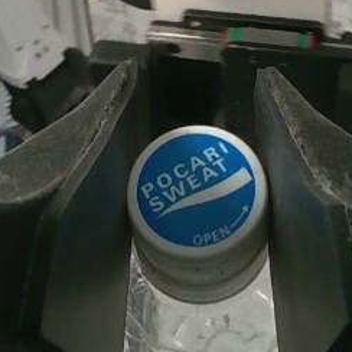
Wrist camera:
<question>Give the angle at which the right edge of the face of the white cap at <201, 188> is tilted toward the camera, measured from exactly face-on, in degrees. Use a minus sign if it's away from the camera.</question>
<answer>6</answer>
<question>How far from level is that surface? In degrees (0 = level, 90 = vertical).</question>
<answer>8 deg</answer>
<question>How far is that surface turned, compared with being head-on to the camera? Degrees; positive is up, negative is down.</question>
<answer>21</answer>
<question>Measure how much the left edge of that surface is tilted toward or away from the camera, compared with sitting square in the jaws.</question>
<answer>Away by 5 deg</answer>
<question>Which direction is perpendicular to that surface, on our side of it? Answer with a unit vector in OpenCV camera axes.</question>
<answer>x=-0.13, y=-0.38, z=-0.92</answer>
